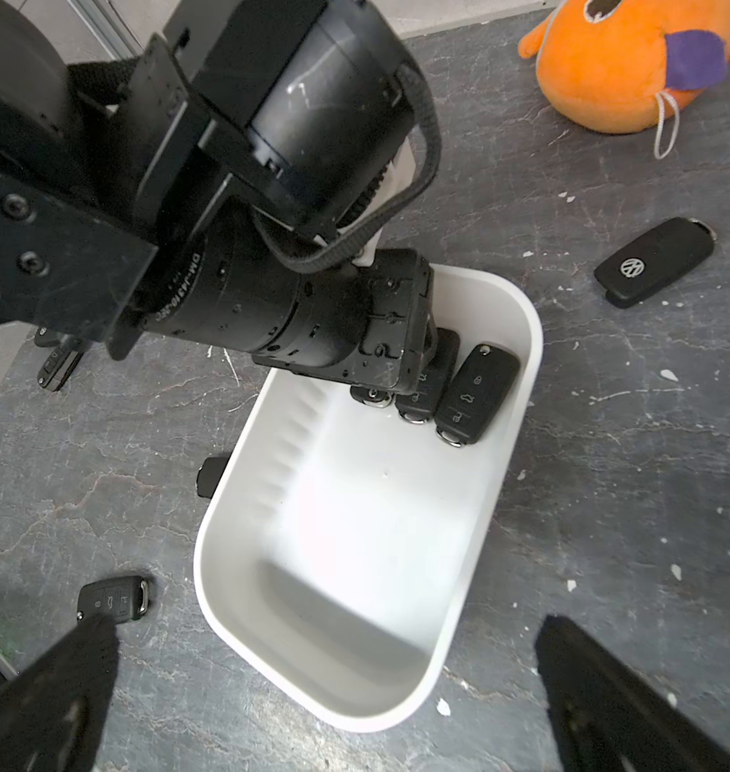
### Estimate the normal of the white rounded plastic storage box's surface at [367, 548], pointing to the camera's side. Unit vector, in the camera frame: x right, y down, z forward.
[-0.35, -0.40, -0.85]

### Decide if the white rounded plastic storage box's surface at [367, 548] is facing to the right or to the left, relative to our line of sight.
left

